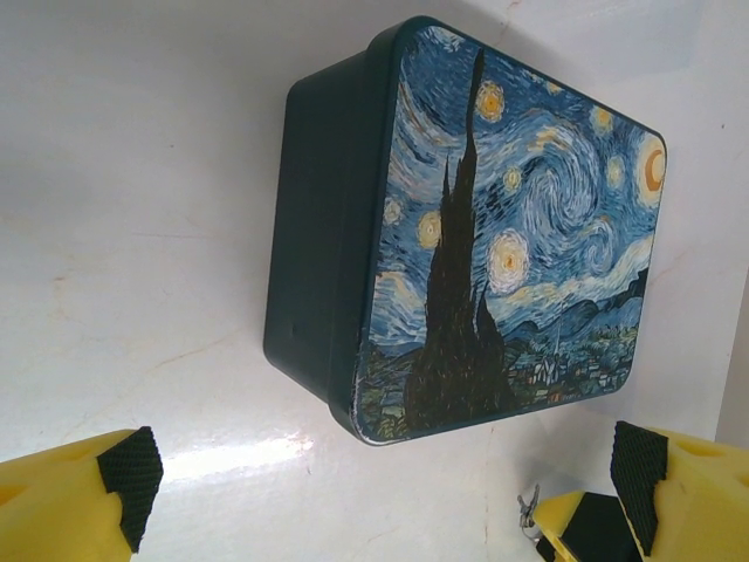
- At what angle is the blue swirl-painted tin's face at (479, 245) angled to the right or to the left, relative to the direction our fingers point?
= 37° to the right.
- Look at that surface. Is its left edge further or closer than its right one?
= Closer.
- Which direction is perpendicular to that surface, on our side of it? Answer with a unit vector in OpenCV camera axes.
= [0.57, 0.15, -0.81]
